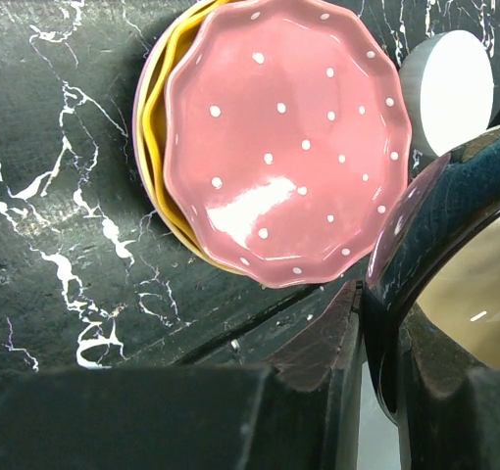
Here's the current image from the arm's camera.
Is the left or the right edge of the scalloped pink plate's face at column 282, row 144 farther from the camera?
the right edge
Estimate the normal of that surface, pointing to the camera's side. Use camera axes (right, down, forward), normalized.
(0.45, 0.17, -0.87)
